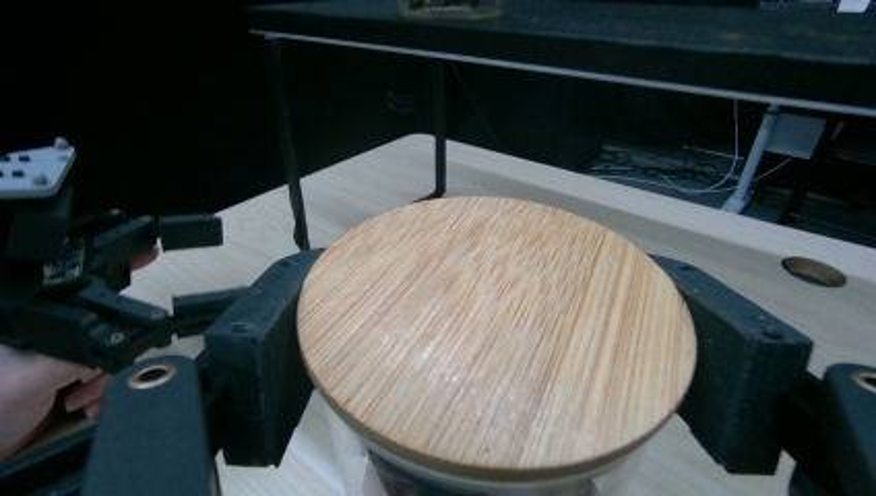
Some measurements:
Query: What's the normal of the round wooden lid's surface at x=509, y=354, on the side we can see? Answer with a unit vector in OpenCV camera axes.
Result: [0.02, -0.80, -0.60]
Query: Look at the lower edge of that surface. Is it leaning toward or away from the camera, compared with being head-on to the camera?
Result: Toward
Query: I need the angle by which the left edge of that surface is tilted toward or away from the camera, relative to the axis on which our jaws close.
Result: 0°
